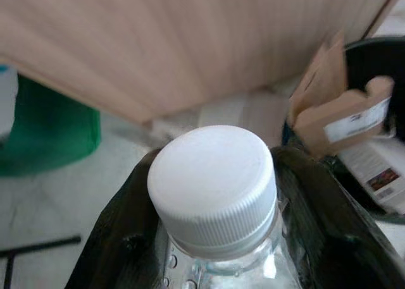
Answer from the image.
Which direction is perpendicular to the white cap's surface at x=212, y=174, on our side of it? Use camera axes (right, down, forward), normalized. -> x=-0.16, y=-0.70, z=-0.70
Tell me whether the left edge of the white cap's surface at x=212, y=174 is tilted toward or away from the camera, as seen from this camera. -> Away.
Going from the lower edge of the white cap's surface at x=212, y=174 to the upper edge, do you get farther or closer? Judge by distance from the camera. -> Farther.
